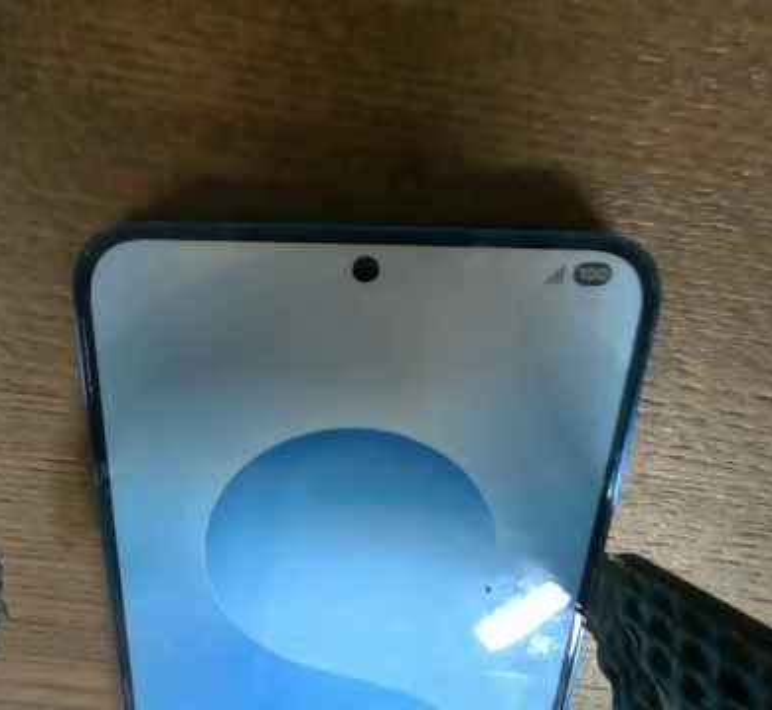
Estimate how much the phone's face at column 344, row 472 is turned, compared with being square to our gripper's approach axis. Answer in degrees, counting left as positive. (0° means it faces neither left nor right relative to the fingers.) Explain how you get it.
Normal (right, down, forward): [0.11, 0.36, -0.93]
Fingers: [-0.11, -0.44, 0.89]
Result: 0
